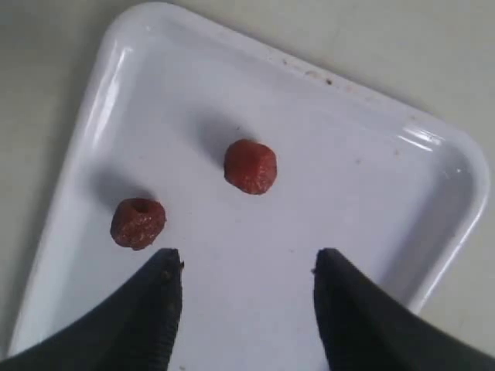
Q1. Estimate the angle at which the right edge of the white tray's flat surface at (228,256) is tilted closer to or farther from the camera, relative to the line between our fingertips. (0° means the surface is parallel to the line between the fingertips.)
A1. 12 degrees closer to the camera.

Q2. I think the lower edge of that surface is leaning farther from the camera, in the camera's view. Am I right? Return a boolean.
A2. True

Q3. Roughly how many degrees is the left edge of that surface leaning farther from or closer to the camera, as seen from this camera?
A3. 15 degrees farther from the camera.

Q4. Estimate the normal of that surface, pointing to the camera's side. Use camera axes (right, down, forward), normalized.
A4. (-0.19, 0.22, -0.96)

